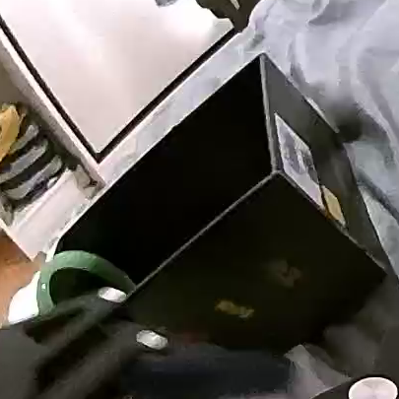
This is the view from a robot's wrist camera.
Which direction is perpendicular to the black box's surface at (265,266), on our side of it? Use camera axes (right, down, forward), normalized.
x=-0.02, y=0.55, z=-0.83
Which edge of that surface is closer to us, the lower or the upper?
Upper.
